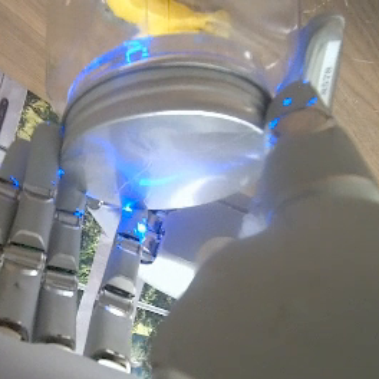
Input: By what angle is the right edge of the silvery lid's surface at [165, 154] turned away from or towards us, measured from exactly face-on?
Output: away from us by 3 deg
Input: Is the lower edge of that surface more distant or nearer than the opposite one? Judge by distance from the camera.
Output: more distant
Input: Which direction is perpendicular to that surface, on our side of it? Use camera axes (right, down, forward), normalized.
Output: [0.05, 0.82, -0.56]
